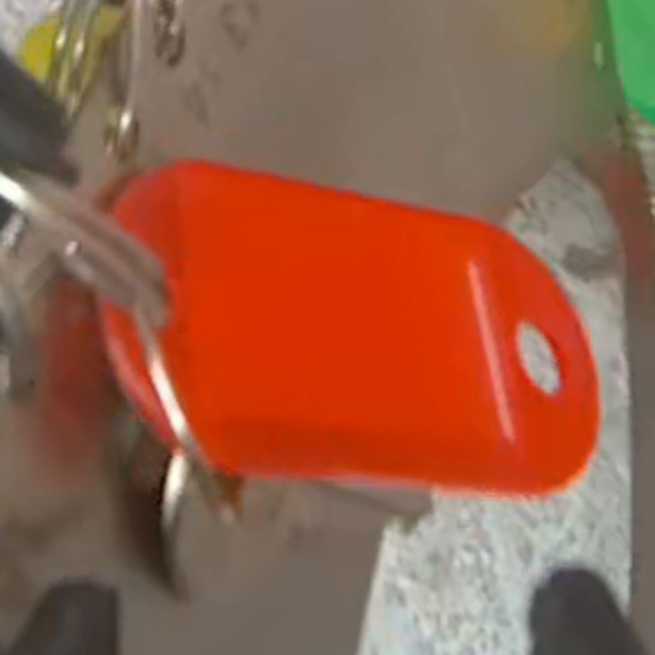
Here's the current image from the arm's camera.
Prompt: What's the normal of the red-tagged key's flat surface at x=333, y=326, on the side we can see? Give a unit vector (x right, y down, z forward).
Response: (0.55, -0.17, -0.82)

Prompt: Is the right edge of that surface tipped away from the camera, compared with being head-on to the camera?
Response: yep

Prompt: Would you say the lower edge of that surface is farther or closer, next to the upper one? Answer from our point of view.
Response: closer

